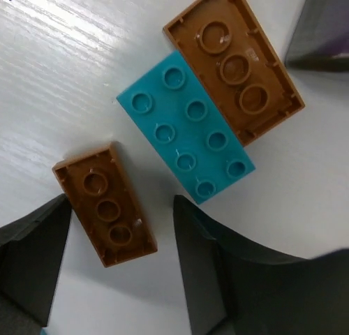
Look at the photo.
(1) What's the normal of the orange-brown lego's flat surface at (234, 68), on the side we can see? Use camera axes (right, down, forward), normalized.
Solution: [0.07, 0.36, -0.93]
